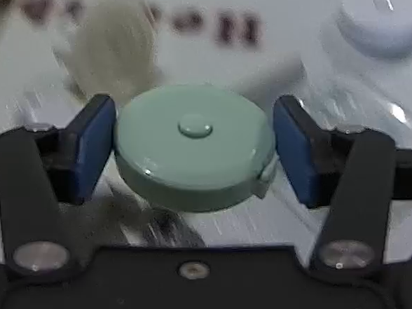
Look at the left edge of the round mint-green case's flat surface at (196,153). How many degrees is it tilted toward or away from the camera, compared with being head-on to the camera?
0°
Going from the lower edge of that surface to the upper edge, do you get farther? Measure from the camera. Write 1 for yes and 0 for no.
1
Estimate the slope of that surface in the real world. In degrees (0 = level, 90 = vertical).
5°
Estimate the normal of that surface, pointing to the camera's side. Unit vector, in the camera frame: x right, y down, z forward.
[0.01, -0.64, -0.77]
